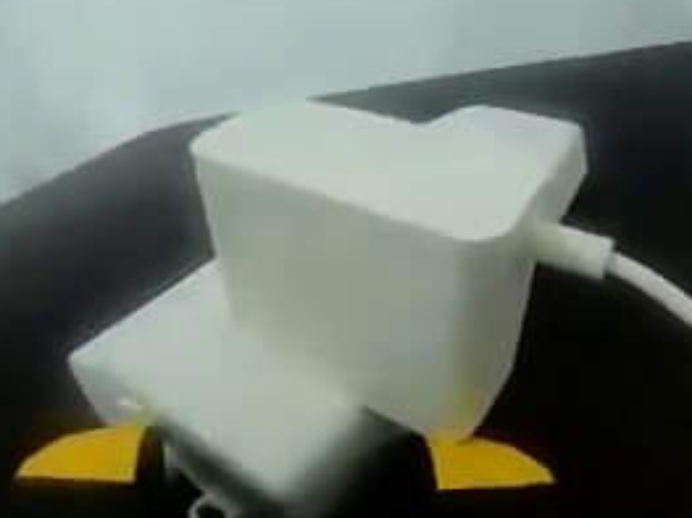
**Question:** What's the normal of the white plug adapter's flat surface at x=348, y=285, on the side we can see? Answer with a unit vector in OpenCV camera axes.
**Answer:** (-0.58, 0.52, -0.62)

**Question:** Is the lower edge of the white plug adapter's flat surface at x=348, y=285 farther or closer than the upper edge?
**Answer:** Farther.

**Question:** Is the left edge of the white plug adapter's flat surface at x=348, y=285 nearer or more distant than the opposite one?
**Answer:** More distant.

